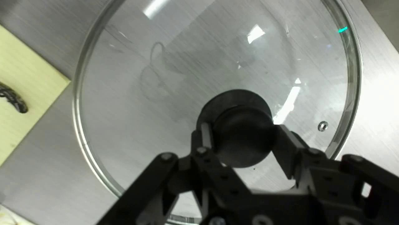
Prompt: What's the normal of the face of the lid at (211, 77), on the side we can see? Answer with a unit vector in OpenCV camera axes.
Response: (0.03, 0.35, -0.94)

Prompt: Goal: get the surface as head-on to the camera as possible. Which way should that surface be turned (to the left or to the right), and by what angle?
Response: Turn it 4° to the left

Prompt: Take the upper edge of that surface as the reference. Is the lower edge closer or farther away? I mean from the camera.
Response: Farther away

